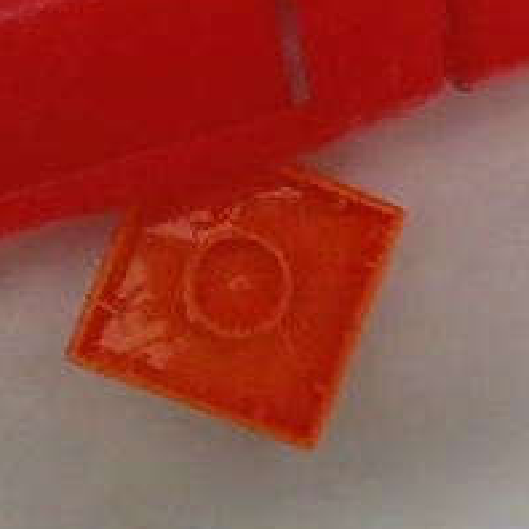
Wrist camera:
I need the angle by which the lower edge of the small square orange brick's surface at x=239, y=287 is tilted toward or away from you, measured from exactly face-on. 0 degrees.
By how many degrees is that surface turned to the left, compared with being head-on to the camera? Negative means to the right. 0
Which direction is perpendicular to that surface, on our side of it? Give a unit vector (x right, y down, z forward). [0.02, -0.02, -1.00]
